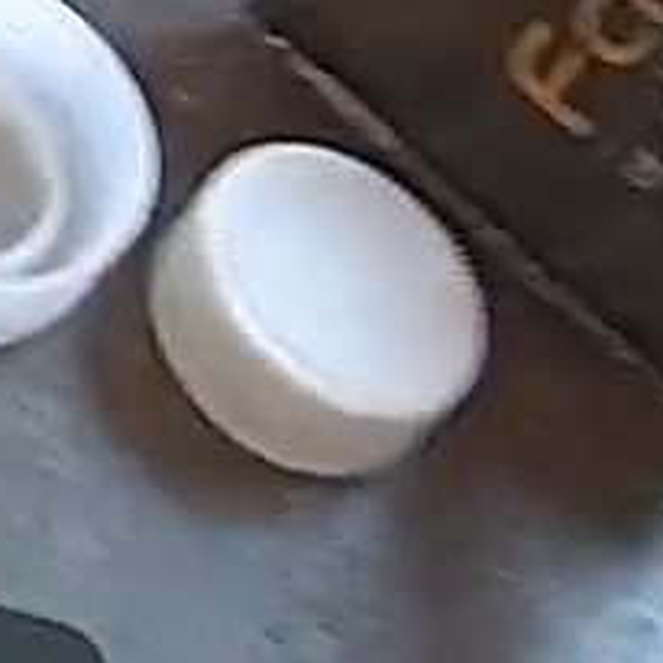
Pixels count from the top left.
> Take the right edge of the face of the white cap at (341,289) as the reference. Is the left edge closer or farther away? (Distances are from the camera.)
Closer
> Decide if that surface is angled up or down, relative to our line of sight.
Up
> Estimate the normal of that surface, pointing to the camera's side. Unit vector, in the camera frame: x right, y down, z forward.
(0.50, -0.51, -0.70)
